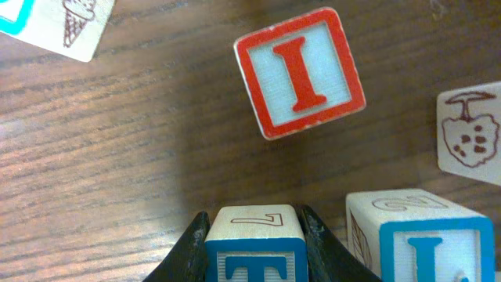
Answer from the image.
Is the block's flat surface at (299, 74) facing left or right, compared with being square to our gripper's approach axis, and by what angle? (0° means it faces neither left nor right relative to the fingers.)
Left by 4°
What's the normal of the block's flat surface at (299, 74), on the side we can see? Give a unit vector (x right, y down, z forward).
x=-0.06, y=0.04, z=-1.00
